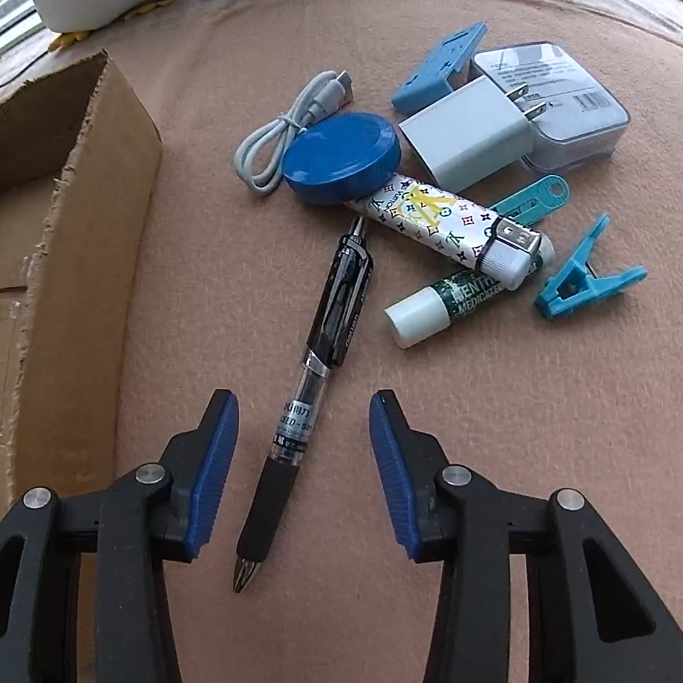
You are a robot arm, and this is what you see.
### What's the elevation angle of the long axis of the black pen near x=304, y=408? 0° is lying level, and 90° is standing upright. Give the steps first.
Ends: upper x=368, y=219; lower x=234, y=592
Axis, lower to upper (right, down, forward): (0.31, -0.93, 0.20)
Up: (-0.08, -0.24, -0.97)
Result: 1 degree

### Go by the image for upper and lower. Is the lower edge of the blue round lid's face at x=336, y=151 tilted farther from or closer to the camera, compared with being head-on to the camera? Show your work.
Normal (right, down, forward): (-0.30, -0.41, -0.86)
Result: Closer

